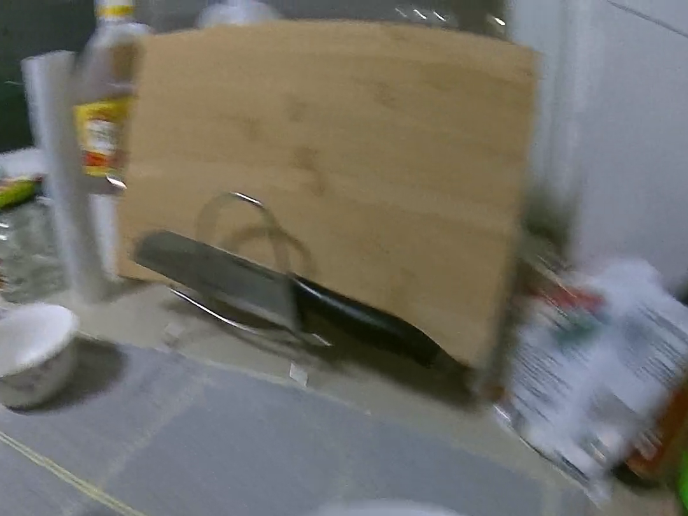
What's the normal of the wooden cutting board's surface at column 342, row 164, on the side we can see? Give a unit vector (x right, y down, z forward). [-0.30, 0.03, -0.95]
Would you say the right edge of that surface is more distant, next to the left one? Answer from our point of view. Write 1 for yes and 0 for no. 0
